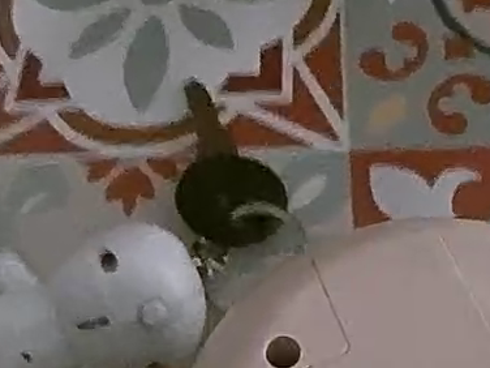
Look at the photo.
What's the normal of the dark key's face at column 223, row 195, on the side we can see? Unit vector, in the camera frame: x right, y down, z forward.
x=0.01, y=-0.56, z=-0.83

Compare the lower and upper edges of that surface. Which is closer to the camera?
the lower edge

